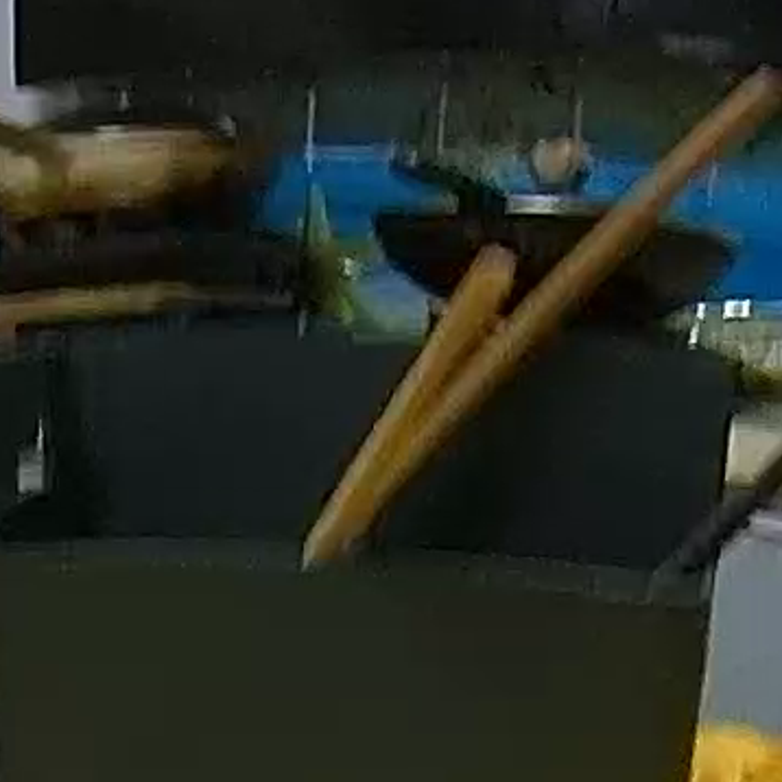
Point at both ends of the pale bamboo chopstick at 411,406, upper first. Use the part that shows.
511,247 and 315,569
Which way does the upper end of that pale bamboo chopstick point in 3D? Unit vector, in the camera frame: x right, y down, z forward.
(0.42, -0.78, -0.46)
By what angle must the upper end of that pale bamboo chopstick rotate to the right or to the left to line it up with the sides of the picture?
turn it 31 degrees to the left
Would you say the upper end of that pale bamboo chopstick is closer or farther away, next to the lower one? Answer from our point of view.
closer
